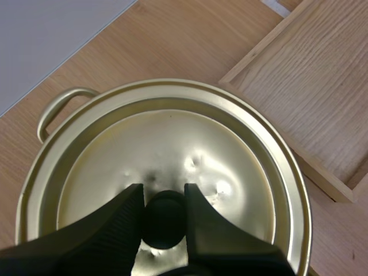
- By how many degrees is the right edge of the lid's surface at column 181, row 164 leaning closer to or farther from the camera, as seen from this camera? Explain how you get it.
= Normal (right, down, forward): (0.00, -0.14, -0.99)
Result: 0°
